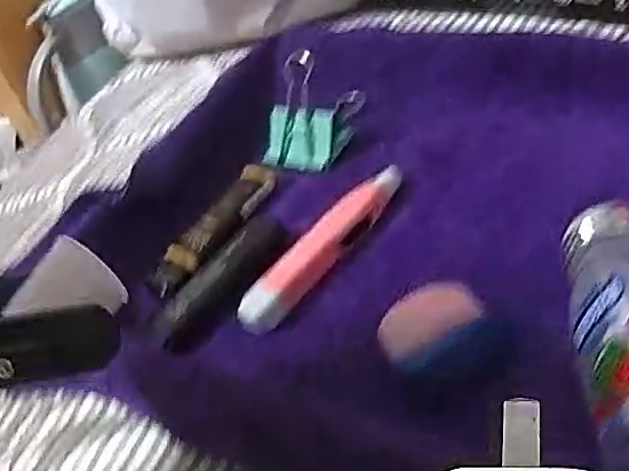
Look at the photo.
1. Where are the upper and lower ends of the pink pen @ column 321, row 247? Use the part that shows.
column 399, row 170 and column 244, row 326
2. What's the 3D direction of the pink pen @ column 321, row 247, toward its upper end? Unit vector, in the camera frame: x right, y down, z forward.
(0.67, -0.65, 0.36)
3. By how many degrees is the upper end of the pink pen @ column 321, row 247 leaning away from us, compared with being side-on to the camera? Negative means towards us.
21
